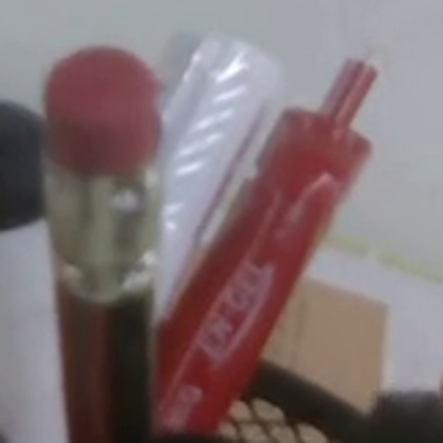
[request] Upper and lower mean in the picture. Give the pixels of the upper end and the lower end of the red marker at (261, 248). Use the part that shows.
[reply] (358, 60) and (168, 430)
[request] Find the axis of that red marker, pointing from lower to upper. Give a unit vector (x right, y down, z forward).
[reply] x=0.42, y=-0.88, z=0.22
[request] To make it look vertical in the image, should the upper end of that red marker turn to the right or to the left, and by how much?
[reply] Turn it 27° to the left.
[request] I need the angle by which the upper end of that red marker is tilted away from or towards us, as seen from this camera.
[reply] 13° away from us.
